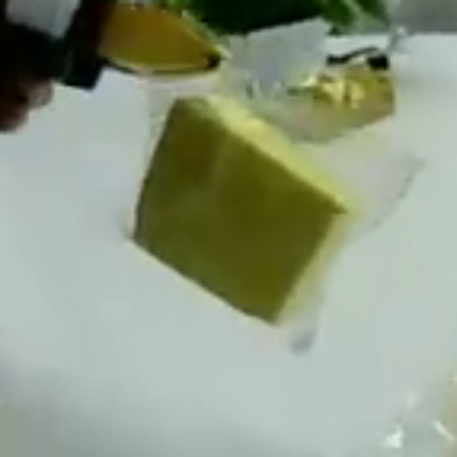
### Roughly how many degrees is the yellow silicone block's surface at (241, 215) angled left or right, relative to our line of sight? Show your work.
Normal (right, down, forward): [-0.47, 0.01, -0.88]
Result: 27 deg left.

